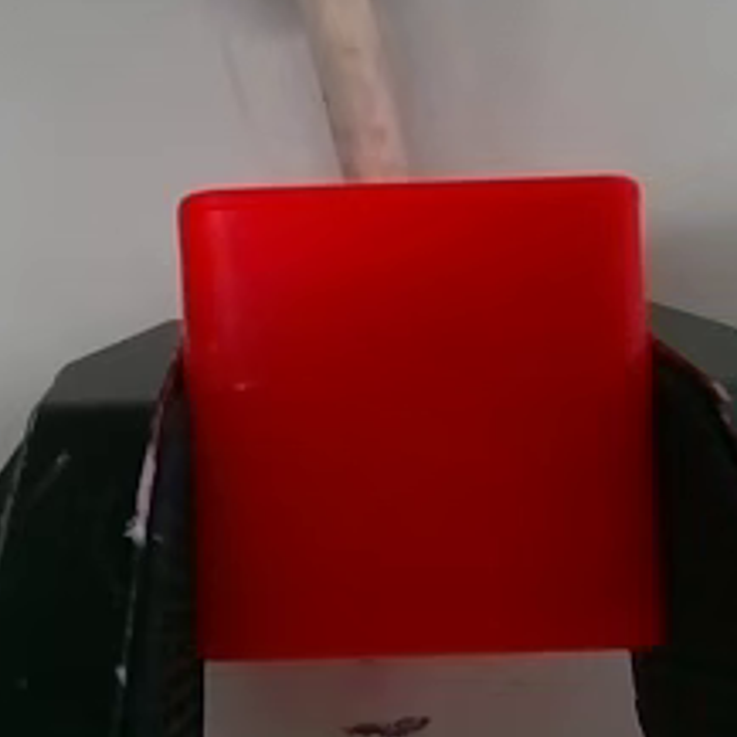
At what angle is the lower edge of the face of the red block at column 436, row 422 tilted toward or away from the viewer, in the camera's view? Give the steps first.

Normal (right, down, forward): x=-0.01, y=0.00, z=-1.00
Result: 2 deg away

